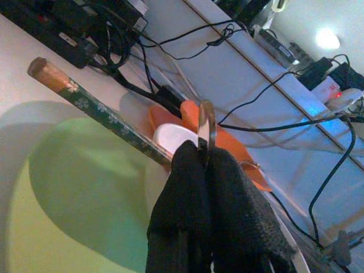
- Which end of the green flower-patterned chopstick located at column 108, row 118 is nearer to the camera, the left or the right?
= The left end.
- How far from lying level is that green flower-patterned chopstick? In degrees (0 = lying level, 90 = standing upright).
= 14°.
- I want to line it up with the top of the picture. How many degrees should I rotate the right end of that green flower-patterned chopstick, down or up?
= Turn it up by 36°.
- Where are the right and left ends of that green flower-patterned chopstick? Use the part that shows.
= column 170, row 164 and column 31, row 62
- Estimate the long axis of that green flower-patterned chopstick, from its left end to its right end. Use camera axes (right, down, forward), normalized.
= x=0.58, y=0.52, z=0.63
